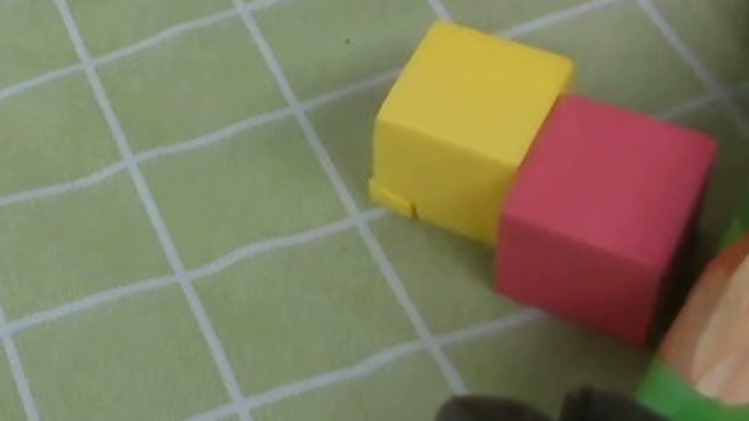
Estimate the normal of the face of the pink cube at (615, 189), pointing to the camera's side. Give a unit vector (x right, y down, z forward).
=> (-0.01, -0.53, -0.84)
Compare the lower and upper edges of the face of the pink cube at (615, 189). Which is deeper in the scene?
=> upper
